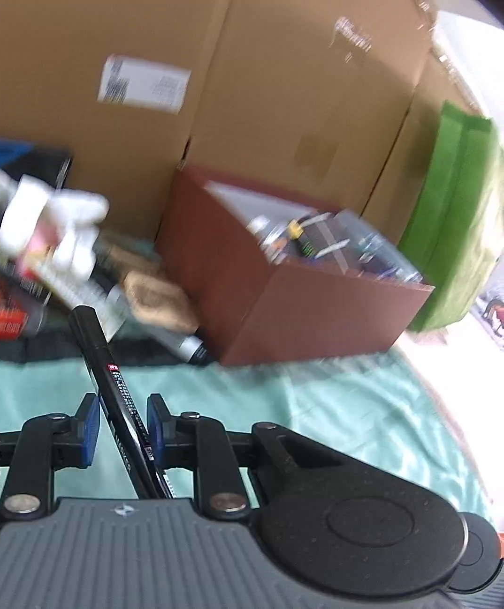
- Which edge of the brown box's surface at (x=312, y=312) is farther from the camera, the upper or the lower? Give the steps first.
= Normal (right, down, forward): (0.44, 0.67, -0.59)
Result: Lower.
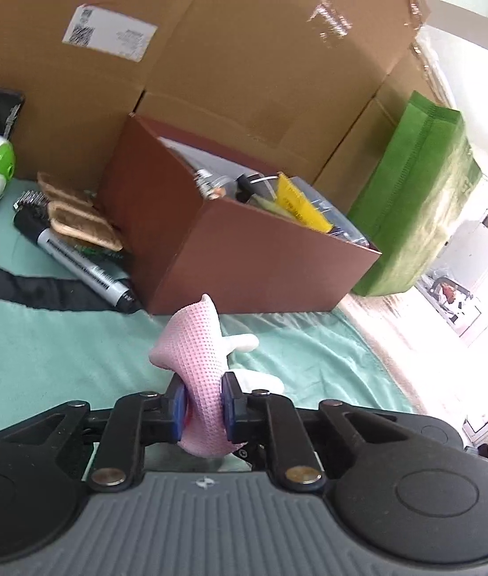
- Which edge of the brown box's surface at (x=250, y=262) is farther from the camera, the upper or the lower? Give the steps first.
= Normal (right, down, forward): (0.48, 0.72, -0.51)
Result: Lower.
